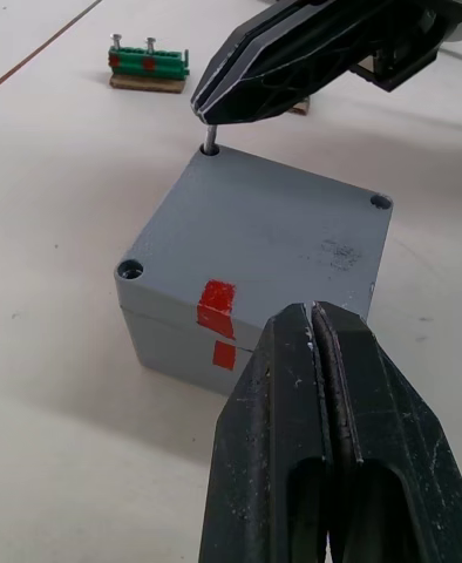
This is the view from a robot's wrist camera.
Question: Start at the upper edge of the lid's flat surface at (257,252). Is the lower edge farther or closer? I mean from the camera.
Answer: closer

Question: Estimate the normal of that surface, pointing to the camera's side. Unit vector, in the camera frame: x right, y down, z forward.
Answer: [0.06, -0.59, -0.81]

